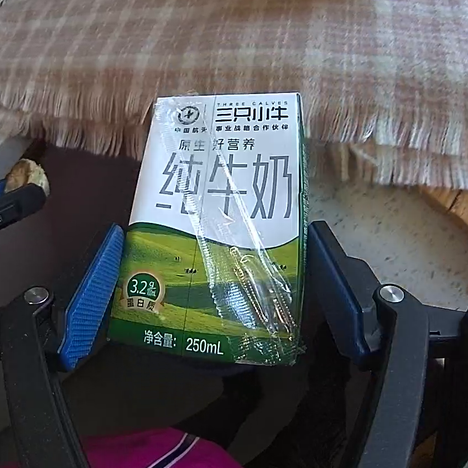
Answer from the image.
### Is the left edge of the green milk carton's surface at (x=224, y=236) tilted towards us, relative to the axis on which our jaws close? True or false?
false

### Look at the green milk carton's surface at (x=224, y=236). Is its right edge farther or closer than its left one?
closer

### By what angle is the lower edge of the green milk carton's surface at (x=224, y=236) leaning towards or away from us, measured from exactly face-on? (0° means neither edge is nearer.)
towards us by 15 degrees

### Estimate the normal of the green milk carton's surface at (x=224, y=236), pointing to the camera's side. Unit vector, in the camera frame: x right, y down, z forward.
[-0.13, -0.27, -0.95]

